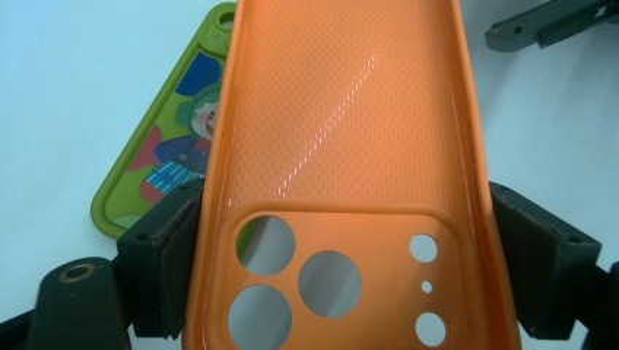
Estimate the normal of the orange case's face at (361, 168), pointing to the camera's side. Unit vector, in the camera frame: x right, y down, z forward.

[-0.01, -0.36, -0.93]

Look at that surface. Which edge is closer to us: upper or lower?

The lower edge.

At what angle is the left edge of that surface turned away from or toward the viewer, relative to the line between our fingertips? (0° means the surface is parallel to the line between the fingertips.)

1 degree away from the viewer.

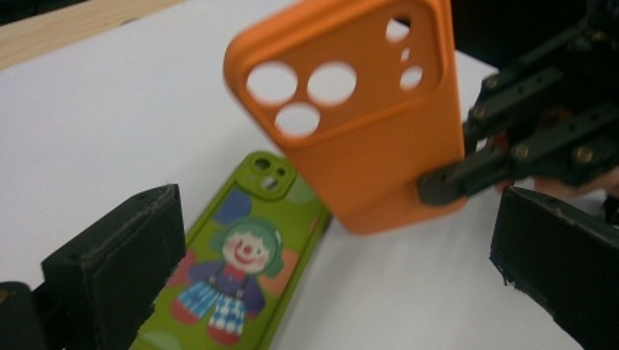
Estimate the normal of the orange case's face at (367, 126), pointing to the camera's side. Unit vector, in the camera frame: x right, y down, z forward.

[0.07, 0.80, -0.60]

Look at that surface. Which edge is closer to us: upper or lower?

The upper edge.

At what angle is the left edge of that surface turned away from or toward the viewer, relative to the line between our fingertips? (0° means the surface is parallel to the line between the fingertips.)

4 degrees toward the viewer.

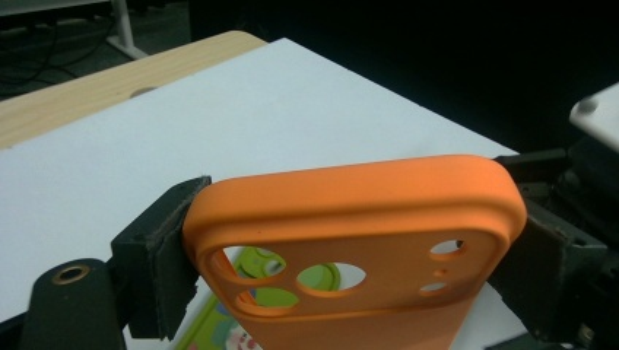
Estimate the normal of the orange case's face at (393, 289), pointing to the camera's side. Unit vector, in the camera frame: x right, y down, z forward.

[-0.03, 0.69, -0.72]

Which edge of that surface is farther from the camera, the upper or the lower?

The lower edge.

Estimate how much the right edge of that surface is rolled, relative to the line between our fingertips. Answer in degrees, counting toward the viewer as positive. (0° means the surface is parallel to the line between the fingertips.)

2

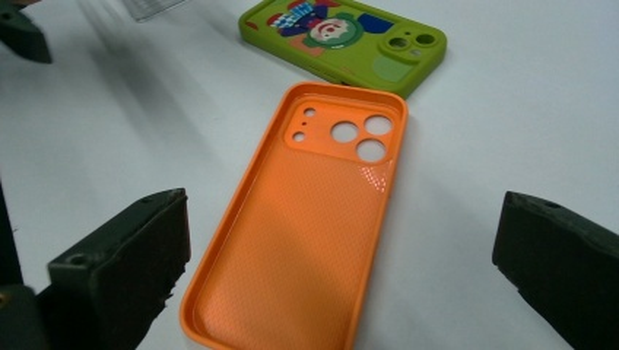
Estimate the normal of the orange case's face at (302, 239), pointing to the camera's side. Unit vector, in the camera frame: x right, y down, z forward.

[-0.13, -0.53, -0.84]

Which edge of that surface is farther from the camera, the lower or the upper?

The upper edge.

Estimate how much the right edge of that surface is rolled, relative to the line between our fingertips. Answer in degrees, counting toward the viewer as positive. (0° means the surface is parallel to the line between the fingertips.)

8

